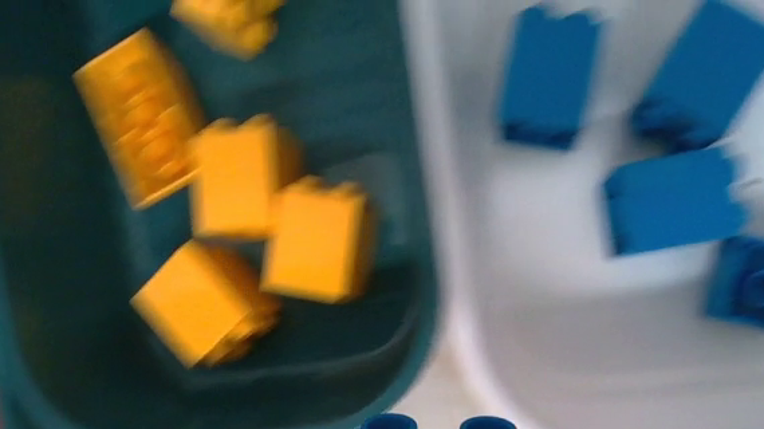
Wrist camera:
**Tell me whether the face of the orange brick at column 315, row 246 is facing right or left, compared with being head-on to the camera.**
left

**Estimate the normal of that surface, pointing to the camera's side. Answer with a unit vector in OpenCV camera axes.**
[-0.23, -0.13, -0.96]

